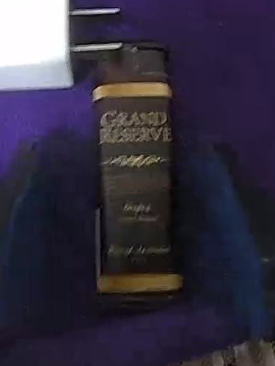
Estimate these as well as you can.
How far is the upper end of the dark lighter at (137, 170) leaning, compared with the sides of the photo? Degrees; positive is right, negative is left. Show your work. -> Ends: upper (132, 43); lower (142, 296)
Result: -2
